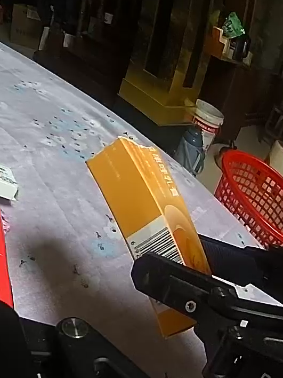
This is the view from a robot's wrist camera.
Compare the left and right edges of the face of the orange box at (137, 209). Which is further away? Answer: The left edge
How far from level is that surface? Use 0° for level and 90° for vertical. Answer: 69 deg
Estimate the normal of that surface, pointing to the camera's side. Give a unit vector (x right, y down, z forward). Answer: x=-0.33, y=-0.03, z=-0.94
